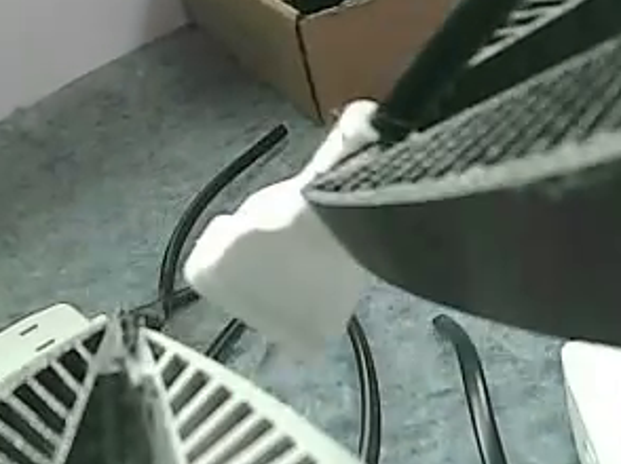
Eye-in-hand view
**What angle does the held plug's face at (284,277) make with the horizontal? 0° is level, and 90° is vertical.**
87 degrees

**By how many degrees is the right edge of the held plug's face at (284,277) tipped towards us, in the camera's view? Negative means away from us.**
7

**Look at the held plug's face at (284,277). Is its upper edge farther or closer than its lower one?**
closer

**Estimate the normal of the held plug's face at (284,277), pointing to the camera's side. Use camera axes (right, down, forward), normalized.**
[-0.07, 0.60, -0.80]

